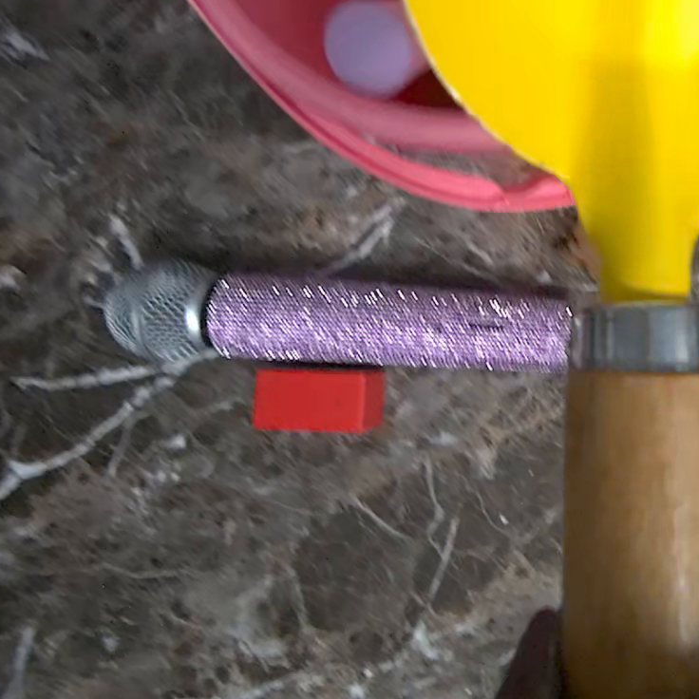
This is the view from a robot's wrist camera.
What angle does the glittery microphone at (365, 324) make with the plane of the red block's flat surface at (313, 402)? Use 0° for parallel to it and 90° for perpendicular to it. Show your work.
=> Ends: right (570, 338); left (103, 307)
Axis, left to right (right, down, forward): (0.93, 0.08, -0.36)
Other normal: (-0.40, 0.04, -0.91)
Result: 3 degrees.
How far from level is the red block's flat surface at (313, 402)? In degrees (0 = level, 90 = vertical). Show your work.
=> Normal (right, down, forward): (-0.40, 0.04, -0.91)
Up: (-0.41, 0.01, -0.91)
Result: 2 degrees.
